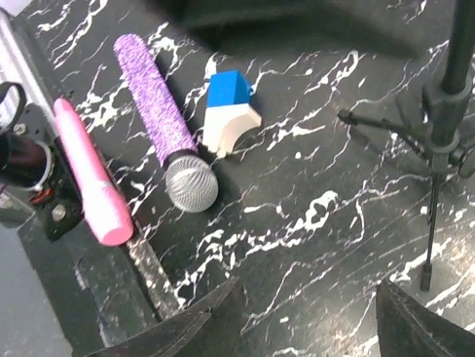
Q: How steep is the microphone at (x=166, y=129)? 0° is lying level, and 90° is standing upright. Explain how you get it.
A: Ends: lower (x=203, y=210); upper (x=124, y=35)
Axis, upper to lower (right, down, forward): x=0.38, y=0.75, z=-0.54
Up: x=-0.48, y=-0.27, z=-0.83
Result: 4 degrees
